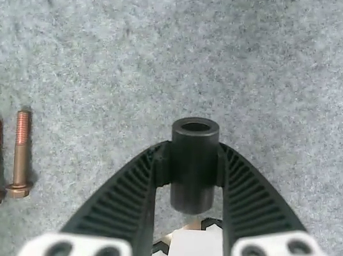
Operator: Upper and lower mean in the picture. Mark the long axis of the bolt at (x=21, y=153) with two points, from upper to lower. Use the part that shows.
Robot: (x=23, y=111) and (x=19, y=197)
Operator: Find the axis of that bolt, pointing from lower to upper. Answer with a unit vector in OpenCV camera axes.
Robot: (0.05, -0.99, -0.10)
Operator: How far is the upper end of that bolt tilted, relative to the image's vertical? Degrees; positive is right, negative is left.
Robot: 3
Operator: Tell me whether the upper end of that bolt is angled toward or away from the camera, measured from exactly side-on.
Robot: toward the camera
